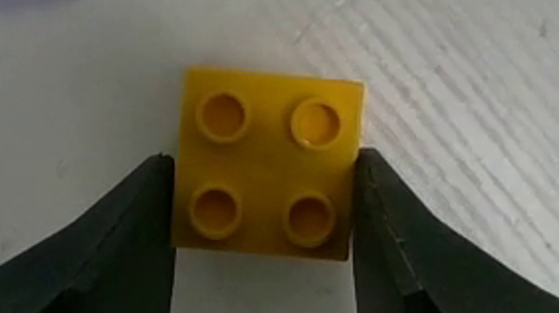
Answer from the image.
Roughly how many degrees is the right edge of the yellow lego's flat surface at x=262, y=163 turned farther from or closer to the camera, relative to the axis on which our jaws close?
farther by 1°
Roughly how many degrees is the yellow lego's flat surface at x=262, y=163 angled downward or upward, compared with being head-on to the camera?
down by 7°
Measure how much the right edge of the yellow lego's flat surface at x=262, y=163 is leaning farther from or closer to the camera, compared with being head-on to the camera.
closer by 1°
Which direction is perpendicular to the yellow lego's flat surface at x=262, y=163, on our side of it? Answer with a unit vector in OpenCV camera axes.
x=0.00, y=0.12, z=-0.99
